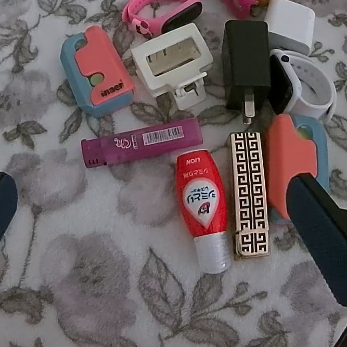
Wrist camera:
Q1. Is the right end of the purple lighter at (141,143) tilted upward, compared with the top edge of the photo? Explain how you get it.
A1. Ends: right (200,128); left (82,157)
Result: Yes

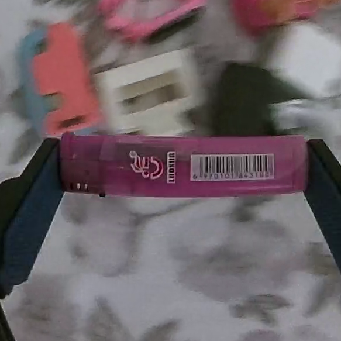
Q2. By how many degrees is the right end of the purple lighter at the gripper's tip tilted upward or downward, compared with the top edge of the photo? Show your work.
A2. Ends: right (307,165); left (58,160)
Result: Downward by 1°

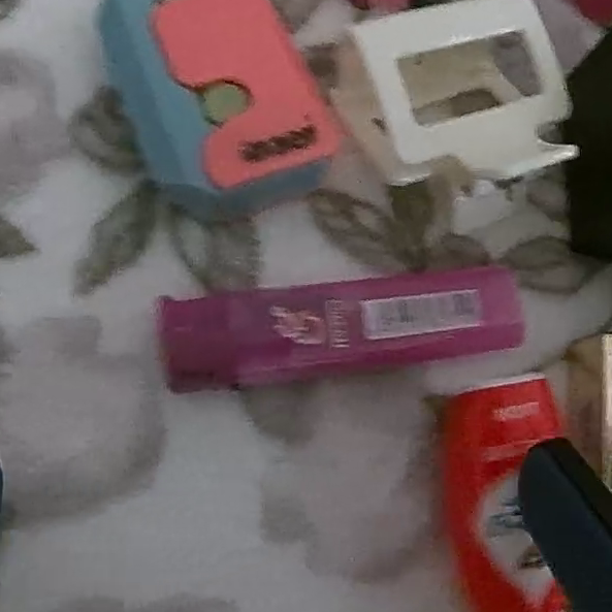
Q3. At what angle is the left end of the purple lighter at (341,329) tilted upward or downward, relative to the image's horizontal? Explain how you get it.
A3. Ends: left (158,351); right (523,302)
Result: Downward by 8°

